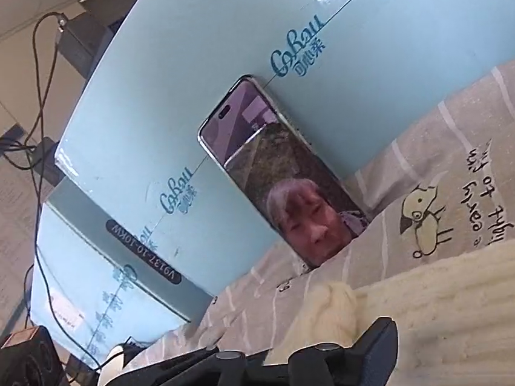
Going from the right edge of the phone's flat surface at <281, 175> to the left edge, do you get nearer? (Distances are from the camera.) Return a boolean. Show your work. Normal (right, down, forward): x=-0.50, y=0.32, z=-0.80
Result: False
